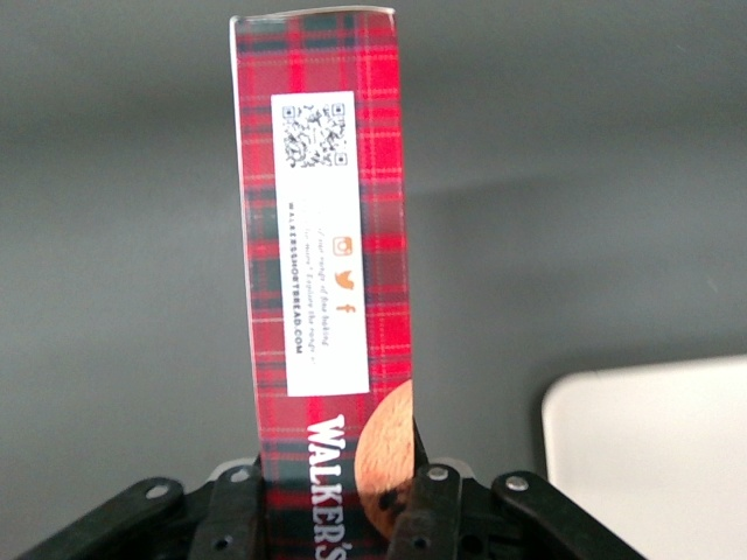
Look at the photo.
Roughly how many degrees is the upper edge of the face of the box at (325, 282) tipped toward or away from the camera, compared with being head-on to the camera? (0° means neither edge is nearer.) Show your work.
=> Normal (right, down, forward): [0.00, 0.05, -1.00]
Result: 3 degrees toward.
